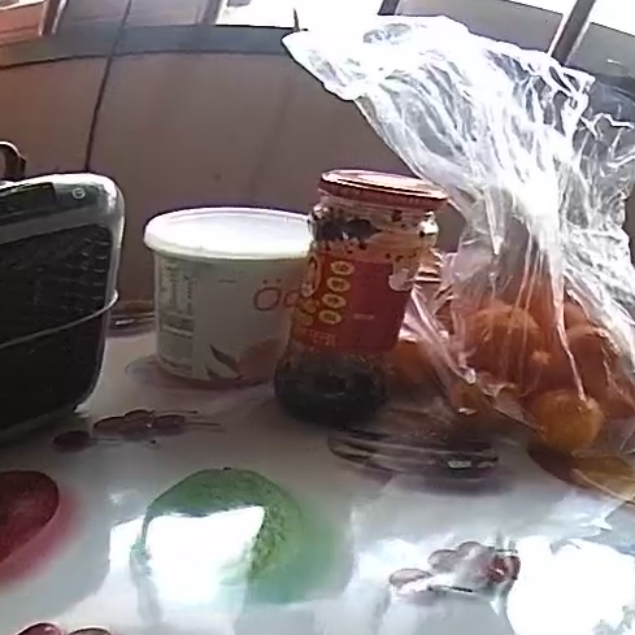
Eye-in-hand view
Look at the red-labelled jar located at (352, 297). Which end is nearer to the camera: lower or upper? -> Upper
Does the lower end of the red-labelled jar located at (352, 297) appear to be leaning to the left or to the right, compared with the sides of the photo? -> Left
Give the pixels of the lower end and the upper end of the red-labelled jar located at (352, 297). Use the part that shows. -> (325, 424) and (385, 173)
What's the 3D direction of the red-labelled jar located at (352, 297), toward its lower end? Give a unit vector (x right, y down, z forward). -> [-0.14, 0.94, 0.31]
